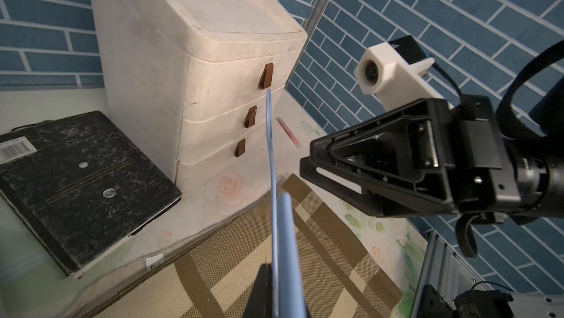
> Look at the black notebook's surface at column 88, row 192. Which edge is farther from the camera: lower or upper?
Upper.
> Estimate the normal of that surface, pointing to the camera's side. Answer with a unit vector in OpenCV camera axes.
[0.43, -0.61, -0.67]
